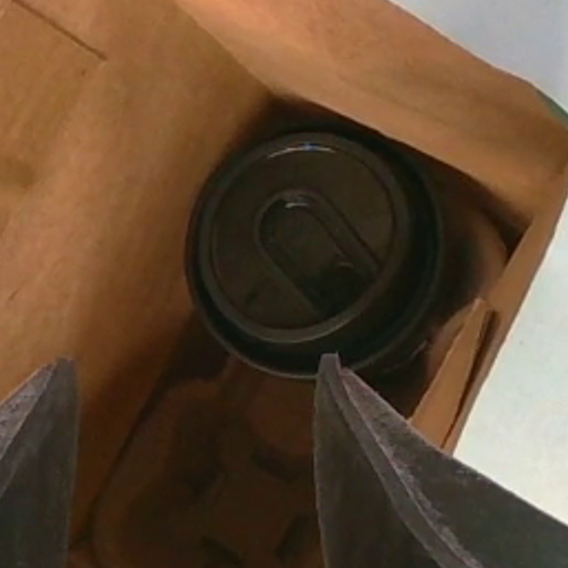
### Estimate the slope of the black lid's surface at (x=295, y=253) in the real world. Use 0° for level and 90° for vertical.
11 degrees.

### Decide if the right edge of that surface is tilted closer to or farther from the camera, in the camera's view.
Closer to the camera.

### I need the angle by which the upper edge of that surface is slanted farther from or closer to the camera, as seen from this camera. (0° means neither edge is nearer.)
5 degrees closer to the camera.

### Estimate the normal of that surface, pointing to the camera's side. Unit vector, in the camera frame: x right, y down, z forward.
[-0.19, 0.12, -0.98]

